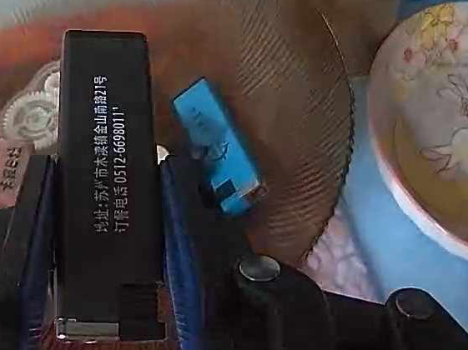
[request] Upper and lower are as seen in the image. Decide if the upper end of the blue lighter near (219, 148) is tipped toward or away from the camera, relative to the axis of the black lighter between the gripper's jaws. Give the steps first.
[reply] Ends: upper (187, 86); lower (251, 210)
Axis, lower to upper (right, down, forward): (-0.38, -0.72, 0.58)
Other ends: upper (104, 29); lower (113, 344)
Other axis, lower to upper: (-0.15, -0.91, 0.39)
Result: away from the camera
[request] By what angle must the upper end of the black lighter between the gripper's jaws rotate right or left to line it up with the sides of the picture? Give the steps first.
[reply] Ends: upper (104, 29); lower (113, 344)
Result: turn it 2° right
